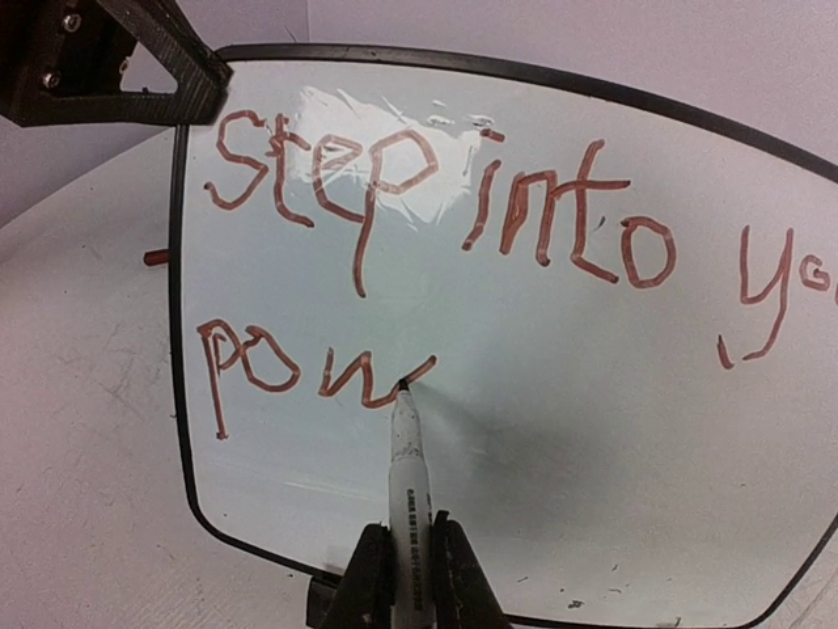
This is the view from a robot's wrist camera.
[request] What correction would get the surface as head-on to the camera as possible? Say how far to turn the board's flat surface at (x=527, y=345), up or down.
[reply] Turn it 18° up.
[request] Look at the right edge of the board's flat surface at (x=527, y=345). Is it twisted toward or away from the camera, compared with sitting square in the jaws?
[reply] Toward.
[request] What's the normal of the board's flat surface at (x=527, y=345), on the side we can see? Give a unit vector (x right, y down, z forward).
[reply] x=-0.20, y=0.24, z=-0.95
